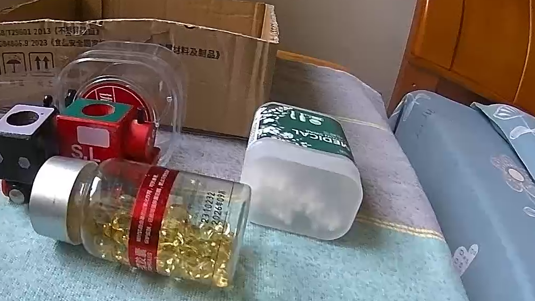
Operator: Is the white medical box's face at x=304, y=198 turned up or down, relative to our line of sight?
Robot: Down
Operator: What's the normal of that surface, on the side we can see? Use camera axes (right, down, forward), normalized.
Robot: (-0.03, 0.36, -0.93)
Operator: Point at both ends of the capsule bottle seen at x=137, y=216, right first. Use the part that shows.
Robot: x=242, y=243 and x=31, y=189
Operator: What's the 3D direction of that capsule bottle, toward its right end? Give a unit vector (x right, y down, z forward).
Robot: (0.97, 0.23, 0.02)
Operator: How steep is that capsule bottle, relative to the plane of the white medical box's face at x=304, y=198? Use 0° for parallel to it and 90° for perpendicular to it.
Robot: 2 degrees
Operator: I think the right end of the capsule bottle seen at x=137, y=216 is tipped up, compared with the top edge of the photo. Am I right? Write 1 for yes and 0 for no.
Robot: 0
